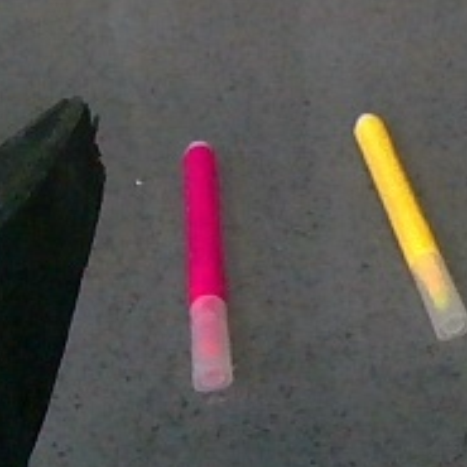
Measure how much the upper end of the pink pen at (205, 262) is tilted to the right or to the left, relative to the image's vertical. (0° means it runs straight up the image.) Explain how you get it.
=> Ends: upper (199, 142); lower (213, 390)
Result: 3 deg to the left
